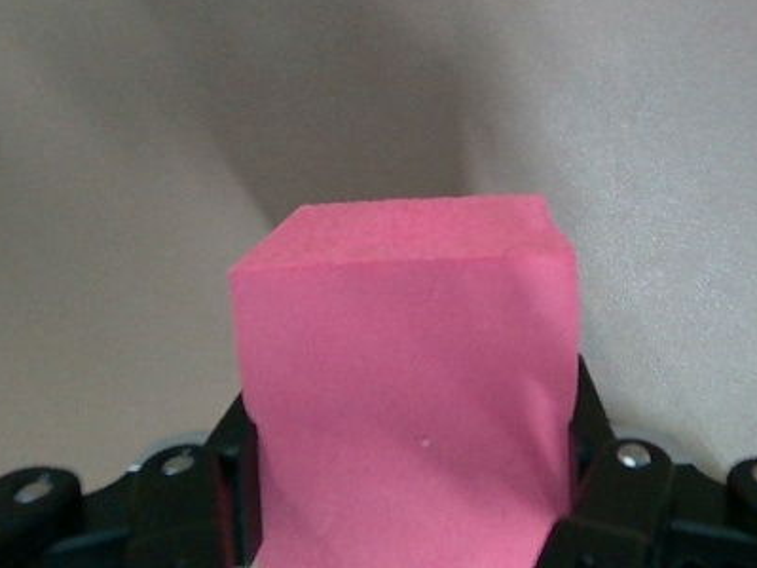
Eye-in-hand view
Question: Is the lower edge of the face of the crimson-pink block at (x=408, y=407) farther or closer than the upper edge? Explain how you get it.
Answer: Normal (right, down, forward): x=-0.14, y=0.32, z=-0.94
Result: farther

